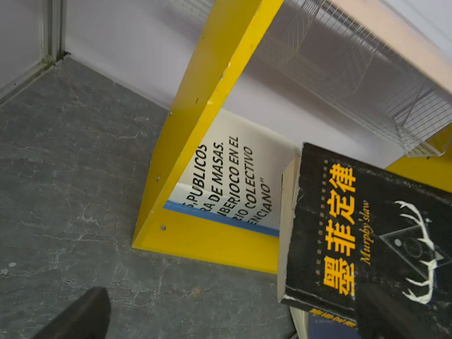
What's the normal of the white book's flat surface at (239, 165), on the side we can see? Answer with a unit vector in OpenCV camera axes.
(0.46, -0.55, -0.70)
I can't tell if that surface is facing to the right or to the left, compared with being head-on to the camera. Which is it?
To the right
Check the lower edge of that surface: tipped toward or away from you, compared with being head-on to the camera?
Toward me
